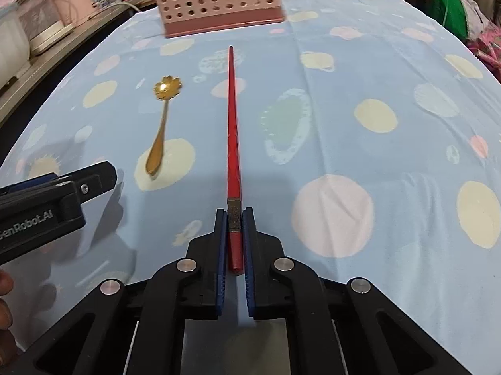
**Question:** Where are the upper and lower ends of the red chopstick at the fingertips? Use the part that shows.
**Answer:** (230, 46) and (236, 274)

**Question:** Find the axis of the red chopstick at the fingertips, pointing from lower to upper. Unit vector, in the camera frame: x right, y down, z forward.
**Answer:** [-0.06, -0.81, 0.59]

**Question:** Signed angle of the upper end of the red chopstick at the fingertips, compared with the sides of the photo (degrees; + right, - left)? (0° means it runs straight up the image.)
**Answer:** -1

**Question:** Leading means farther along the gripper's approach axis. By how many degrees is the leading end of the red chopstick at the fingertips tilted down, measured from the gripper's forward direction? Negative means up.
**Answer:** -32

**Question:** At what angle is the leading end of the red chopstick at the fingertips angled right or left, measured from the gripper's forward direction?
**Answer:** left by 2°

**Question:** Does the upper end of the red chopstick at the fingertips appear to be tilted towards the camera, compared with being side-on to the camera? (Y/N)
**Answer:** N

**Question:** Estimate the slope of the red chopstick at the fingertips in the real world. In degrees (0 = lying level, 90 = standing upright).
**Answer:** 3°

